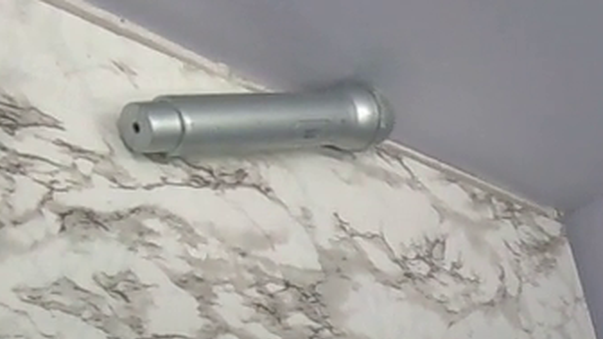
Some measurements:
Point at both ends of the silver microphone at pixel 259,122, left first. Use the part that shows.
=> 119,132 and 393,114
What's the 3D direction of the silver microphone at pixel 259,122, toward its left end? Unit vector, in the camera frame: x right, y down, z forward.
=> [-0.64, 0.10, -0.76]
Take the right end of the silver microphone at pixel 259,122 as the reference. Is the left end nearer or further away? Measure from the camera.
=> Nearer
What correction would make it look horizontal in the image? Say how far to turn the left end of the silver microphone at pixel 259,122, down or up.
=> Turn it 4° up
